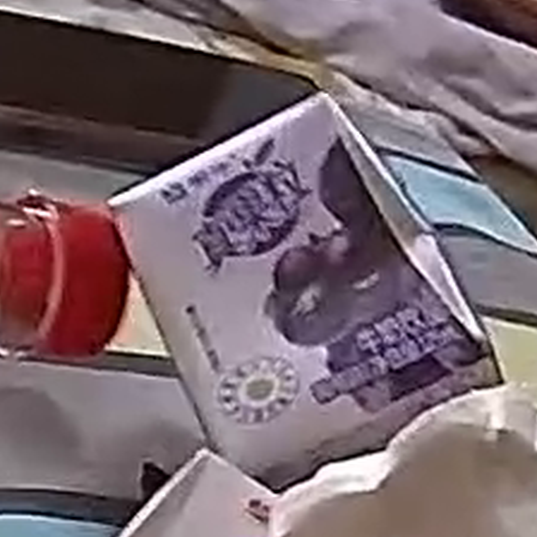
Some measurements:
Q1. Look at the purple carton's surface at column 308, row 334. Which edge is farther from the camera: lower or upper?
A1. Upper

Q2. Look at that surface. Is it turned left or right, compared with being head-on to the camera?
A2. Left

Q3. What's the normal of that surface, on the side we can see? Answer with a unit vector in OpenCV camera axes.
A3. x=-0.30, y=-0.62, z=-0.72

